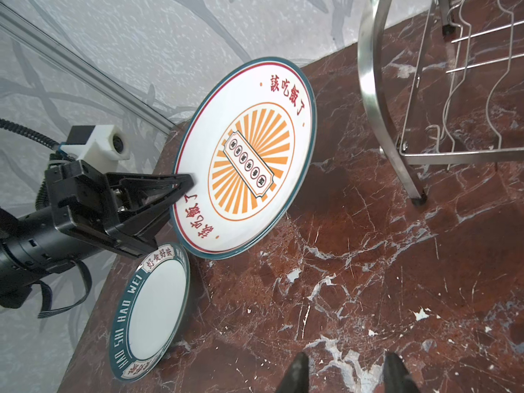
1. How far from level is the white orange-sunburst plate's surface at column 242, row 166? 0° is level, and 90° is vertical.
9 deg
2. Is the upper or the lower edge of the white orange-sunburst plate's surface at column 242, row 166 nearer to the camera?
The lower edge
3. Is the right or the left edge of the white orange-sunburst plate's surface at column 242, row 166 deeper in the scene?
The left edge
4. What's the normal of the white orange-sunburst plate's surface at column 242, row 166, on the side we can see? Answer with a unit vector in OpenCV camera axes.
x=-0.68, y=-0.30, z=-0.66
